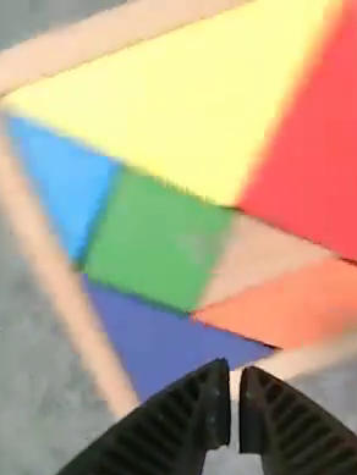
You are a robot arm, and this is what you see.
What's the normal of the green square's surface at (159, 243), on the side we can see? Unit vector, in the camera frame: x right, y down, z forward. x=-0.08, y=0.27, z=-0.96
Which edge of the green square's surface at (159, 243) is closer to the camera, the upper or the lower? upper
